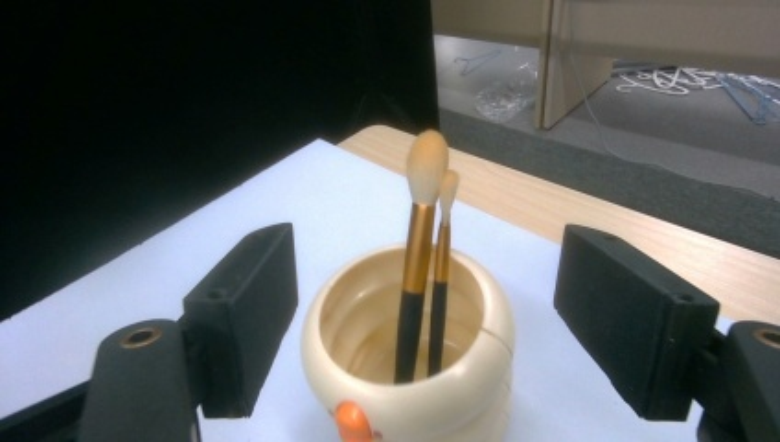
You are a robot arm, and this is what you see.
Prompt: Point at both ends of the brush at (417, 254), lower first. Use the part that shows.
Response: (403, 383) and (431, 131)

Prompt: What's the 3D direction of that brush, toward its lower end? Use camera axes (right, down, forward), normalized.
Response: [-0.08, 0.95, 0.29]

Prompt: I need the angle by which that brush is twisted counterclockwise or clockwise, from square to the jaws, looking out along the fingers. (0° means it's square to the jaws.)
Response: 4 deg clockwise

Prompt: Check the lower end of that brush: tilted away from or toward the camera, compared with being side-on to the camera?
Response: away from the camera

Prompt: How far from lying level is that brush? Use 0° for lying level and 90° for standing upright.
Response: 63 deg

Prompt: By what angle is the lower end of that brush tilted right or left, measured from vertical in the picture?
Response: 6 deg left

